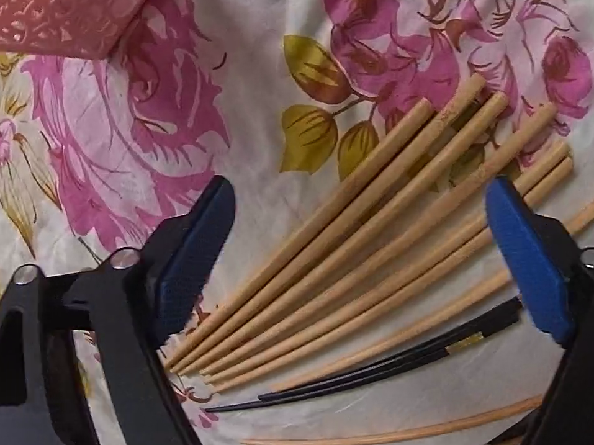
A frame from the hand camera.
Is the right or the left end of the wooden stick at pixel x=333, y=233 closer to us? Right
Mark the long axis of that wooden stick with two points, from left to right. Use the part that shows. x=173, y=371 and x=482, y=77
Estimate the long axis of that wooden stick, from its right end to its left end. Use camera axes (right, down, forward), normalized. x=-0.66, y=0.66, z=0.35
